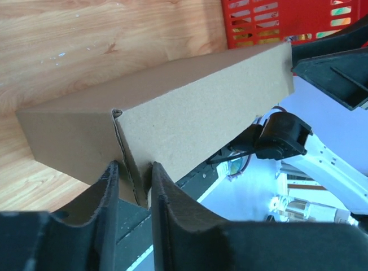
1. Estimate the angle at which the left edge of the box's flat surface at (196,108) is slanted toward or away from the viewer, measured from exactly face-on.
Toward the viewer by 54 degrees
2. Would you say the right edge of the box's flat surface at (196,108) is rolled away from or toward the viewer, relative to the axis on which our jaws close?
Away from the viewer
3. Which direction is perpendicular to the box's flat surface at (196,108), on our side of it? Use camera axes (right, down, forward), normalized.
x=0.78, y=0.03, z=-0.63
